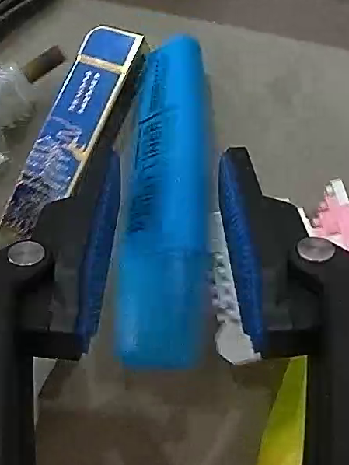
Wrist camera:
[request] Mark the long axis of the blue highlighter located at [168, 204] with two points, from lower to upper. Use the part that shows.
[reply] [159, 370] and [177, 35]
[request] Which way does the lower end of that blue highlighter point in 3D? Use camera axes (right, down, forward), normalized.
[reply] (-0.04, 0.96, -0.26)
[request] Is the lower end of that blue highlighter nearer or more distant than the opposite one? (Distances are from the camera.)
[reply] Nearer.
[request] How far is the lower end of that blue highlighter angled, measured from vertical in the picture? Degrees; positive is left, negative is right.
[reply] 3
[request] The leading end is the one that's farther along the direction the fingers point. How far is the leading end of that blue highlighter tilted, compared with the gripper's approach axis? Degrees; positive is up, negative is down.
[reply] 37
